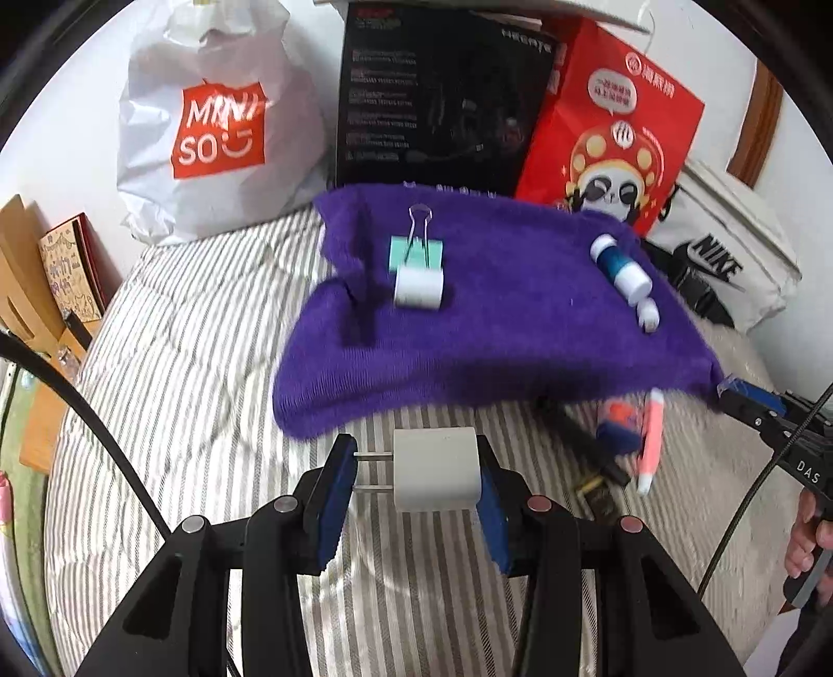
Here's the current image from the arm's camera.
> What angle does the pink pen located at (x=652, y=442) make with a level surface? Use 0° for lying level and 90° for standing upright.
3 degrees
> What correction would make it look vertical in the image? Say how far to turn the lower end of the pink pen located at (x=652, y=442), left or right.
turn it 7 degrees right
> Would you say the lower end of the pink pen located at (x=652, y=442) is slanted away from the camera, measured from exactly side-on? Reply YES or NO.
NO
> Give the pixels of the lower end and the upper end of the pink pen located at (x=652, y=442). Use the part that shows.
(x=643, y=495) and (x=656, y=388)
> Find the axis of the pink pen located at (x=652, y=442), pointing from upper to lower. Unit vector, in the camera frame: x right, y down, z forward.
x=-0.49, y=0.66, z=-0.57
